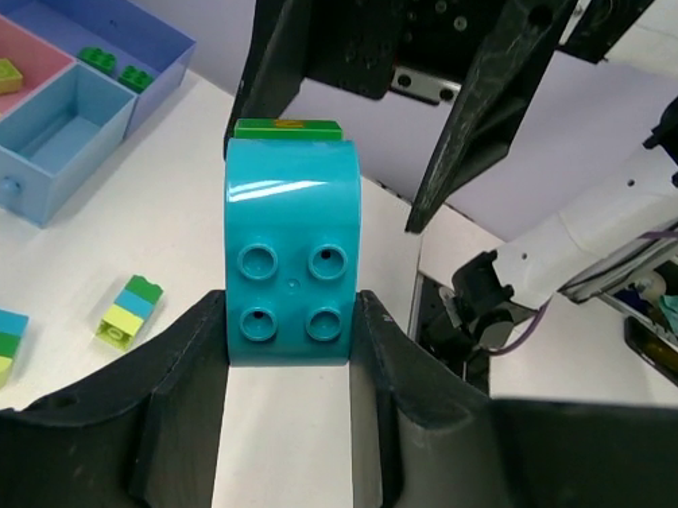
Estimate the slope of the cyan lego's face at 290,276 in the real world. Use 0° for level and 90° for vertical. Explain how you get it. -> Normal (right, down, forward): (0.14, 0.29, -0.95)
Up: (0.49, -0.57, -0.66)
Result: 59 deg
